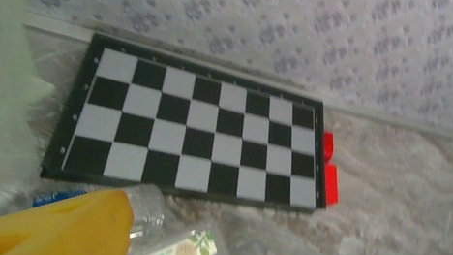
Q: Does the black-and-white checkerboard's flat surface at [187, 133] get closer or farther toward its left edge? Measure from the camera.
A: closer
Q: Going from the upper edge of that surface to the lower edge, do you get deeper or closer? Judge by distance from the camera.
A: closer
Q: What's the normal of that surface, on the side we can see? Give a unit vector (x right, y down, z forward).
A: x=0.36, y=-0.36, z=-0.86
